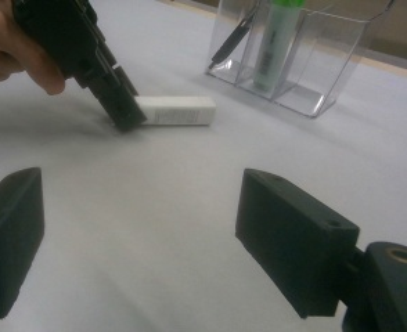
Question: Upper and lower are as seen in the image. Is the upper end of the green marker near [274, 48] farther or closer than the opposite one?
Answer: closer

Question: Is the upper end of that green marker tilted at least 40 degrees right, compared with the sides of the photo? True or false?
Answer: false

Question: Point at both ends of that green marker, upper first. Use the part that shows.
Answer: [287, 0] and [261, 92]

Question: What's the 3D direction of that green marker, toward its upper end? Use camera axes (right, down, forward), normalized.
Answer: x=0.13, y=-0.75, z=-0.64

